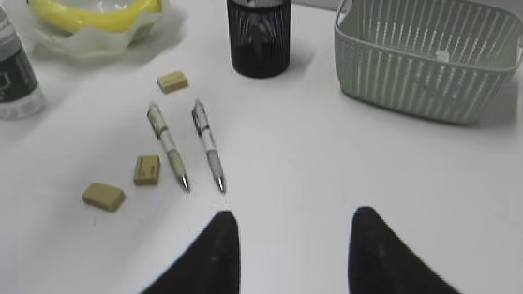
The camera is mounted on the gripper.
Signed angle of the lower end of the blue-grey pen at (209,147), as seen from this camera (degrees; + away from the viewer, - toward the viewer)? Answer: -48
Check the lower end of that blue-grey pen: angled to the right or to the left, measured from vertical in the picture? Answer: To the right
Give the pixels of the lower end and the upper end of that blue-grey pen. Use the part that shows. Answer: (224,193) and (194,101)
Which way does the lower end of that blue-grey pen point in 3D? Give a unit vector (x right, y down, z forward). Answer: x=0.28, y=0.65, z=-0.71
